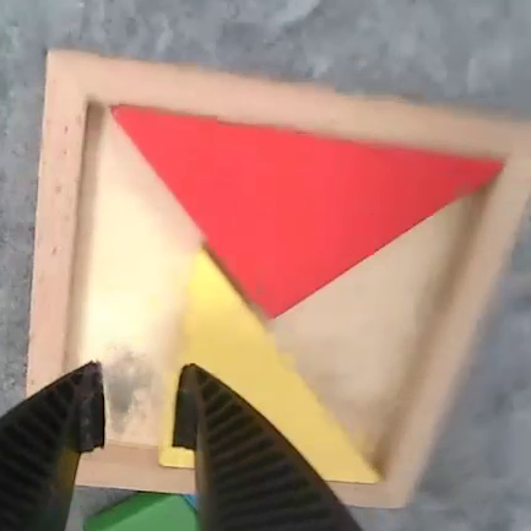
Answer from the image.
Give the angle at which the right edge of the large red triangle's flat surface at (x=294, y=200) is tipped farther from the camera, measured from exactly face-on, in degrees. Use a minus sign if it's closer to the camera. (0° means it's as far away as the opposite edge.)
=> 18
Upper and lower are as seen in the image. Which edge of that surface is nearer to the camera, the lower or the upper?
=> Upper
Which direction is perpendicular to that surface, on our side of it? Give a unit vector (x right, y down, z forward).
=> (0.26, 0.32, -0.91)
